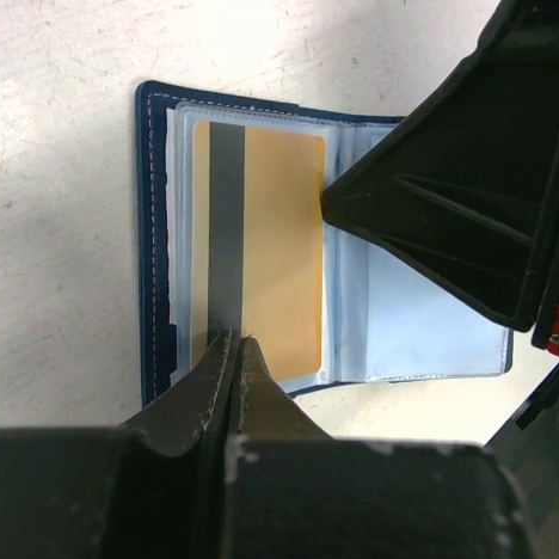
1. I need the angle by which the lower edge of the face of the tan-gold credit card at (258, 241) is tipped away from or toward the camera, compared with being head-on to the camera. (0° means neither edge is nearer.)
Away by 2 degrees.
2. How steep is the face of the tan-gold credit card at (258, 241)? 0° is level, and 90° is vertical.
3 degrees.
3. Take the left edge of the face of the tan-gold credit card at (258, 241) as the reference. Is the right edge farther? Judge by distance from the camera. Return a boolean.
True
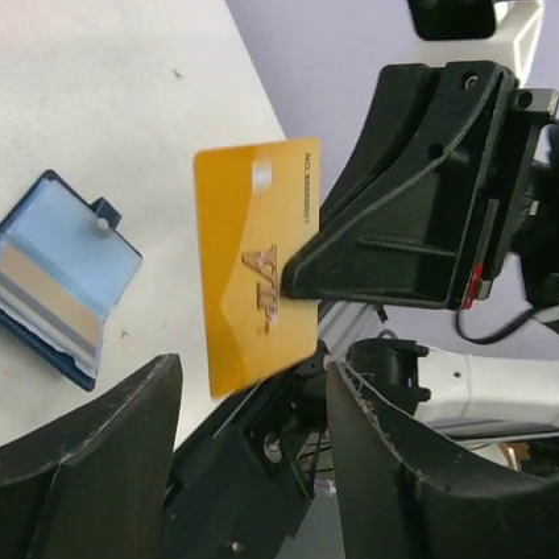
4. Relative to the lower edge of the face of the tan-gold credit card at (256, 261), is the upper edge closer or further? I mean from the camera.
Closer.
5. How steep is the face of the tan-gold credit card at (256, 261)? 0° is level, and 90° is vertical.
31 degrees.
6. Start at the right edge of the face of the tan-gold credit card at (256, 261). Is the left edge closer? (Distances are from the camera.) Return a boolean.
True
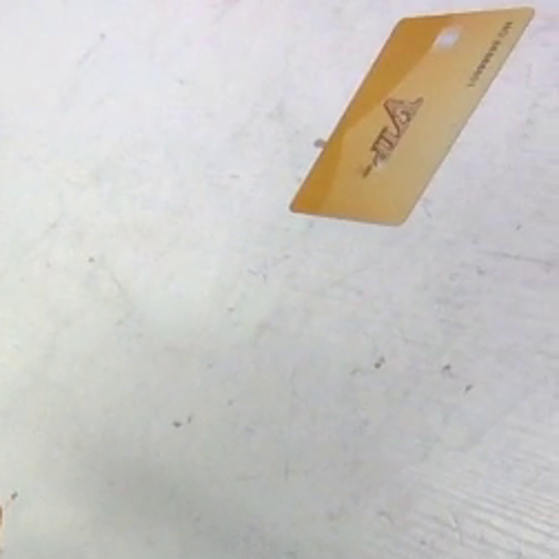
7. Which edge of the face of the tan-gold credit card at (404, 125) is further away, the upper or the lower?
Upper.
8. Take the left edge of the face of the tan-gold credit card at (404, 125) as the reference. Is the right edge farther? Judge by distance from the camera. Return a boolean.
False
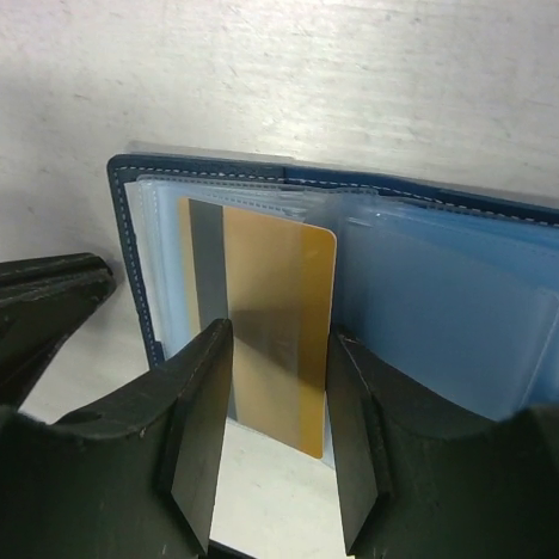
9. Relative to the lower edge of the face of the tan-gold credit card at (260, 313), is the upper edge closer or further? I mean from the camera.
Closer.
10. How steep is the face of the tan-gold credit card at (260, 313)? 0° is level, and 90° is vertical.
10 degrees.
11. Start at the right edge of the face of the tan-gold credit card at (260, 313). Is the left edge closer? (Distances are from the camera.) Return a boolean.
False
